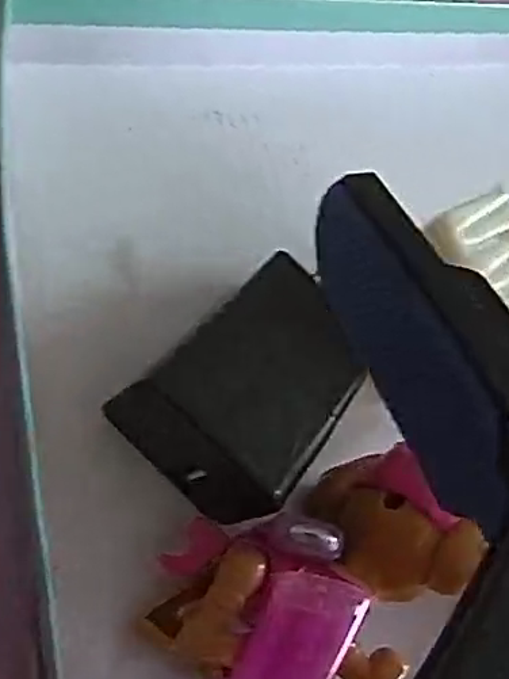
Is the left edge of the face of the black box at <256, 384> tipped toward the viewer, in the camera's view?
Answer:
yes
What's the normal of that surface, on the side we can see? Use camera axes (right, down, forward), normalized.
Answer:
[0.47, -0.34, -0.82]
